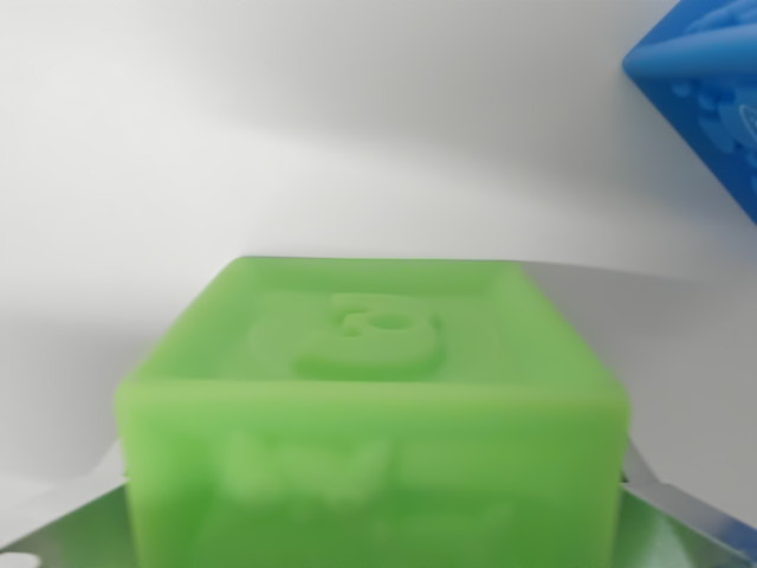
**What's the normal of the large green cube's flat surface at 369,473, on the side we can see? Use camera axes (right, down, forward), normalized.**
(0.01, 0.31, -0.95)

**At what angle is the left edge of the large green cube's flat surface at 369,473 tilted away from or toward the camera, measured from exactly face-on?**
0°.

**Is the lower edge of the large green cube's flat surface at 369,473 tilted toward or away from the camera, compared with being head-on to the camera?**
Away from the camera.

